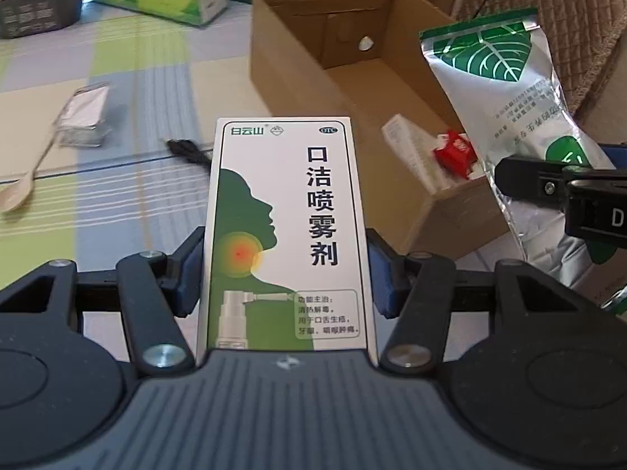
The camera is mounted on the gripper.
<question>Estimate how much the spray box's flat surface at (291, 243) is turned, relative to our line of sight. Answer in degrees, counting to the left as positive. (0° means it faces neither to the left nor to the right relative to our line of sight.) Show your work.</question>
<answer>Normal (right, down, forward): [0.05, -0.43, -0.90]
Result: -1</answer>
